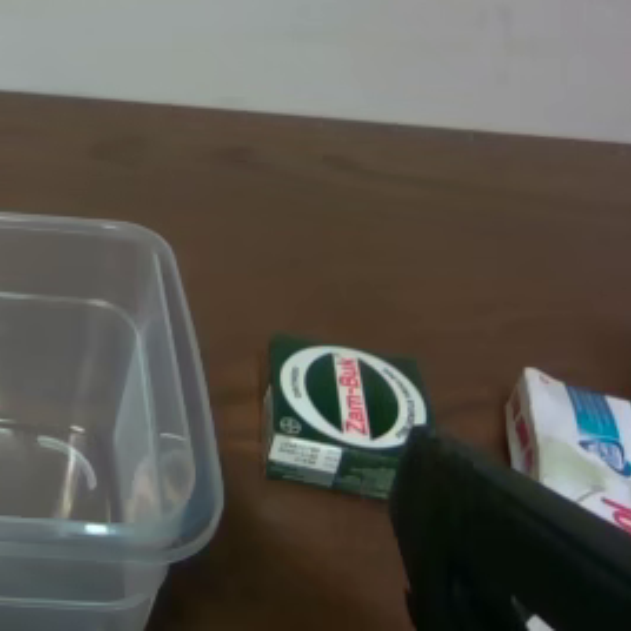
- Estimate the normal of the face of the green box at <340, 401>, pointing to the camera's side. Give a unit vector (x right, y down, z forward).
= [0.24, -0.74, -0.64]
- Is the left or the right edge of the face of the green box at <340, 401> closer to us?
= Left.
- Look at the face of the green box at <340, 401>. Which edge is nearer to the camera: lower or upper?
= Lower.
